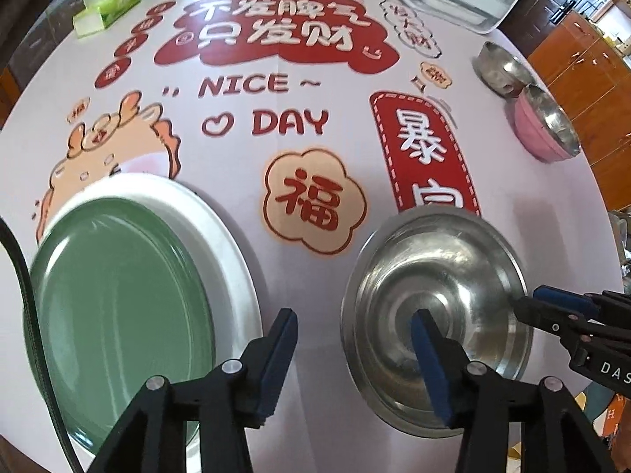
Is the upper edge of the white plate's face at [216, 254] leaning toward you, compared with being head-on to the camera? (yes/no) no
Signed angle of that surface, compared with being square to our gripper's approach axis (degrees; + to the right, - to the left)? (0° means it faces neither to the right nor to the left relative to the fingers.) 15
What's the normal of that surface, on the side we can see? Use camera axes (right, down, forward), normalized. [0.12, -0.28, -0.95]
